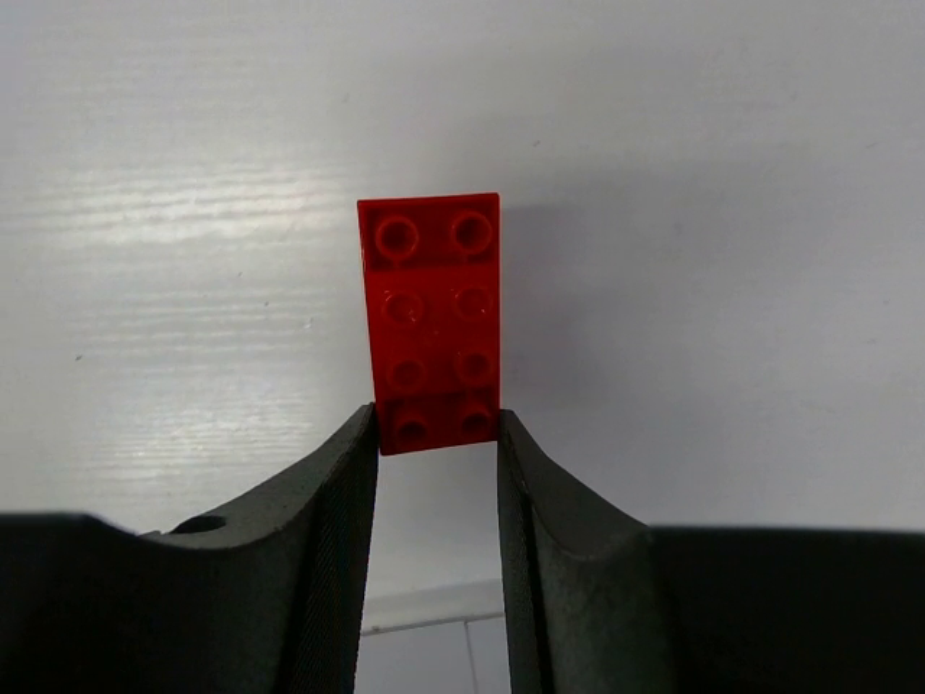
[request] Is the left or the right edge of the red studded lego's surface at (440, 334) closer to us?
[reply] Left.
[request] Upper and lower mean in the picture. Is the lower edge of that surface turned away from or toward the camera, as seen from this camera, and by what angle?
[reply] 17° away.
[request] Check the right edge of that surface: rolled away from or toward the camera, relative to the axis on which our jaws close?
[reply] Away.
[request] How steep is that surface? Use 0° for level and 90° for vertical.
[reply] 8°.
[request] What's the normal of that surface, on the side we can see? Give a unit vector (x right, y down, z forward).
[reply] (0.17, 0.31, -0.94)
